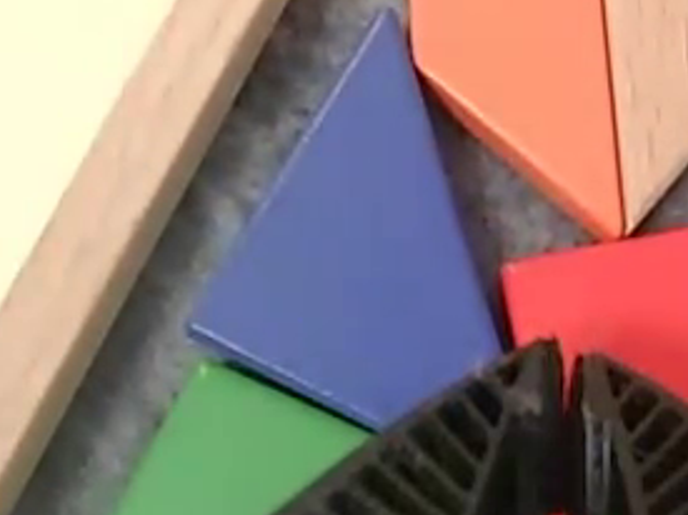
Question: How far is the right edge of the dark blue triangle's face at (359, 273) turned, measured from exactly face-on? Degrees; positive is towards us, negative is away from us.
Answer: 1

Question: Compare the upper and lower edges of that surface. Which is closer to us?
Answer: the lower edge

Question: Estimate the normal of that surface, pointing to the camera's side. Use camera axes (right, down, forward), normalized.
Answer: x=-0.04, y=-0.19, z=-0.98

